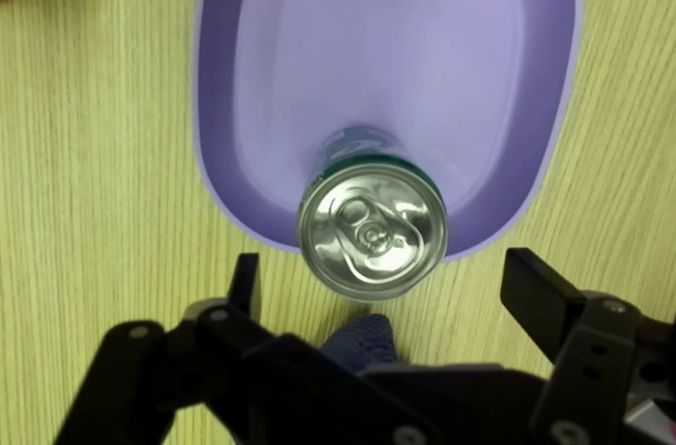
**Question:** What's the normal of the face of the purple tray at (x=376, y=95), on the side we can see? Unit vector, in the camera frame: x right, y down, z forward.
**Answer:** (0.04, 0.30, -0.95)

